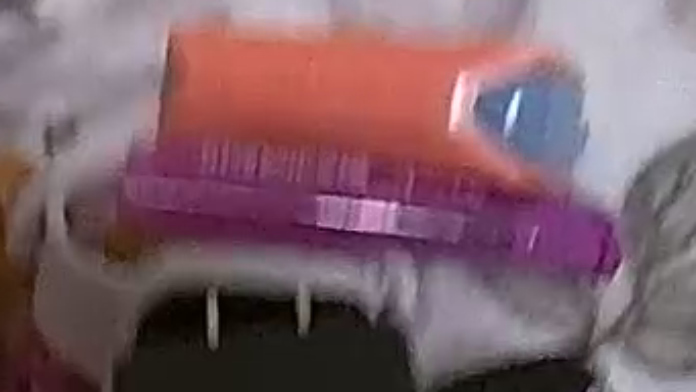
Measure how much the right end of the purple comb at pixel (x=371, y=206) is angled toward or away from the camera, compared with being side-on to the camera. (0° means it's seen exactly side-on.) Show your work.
Ends: right (x=622, y=243); left (x=120, y=181)
Axis, left to right (right, down, forward): x=0.99, y=0.13, z=0.10
Result: 7 degrees away
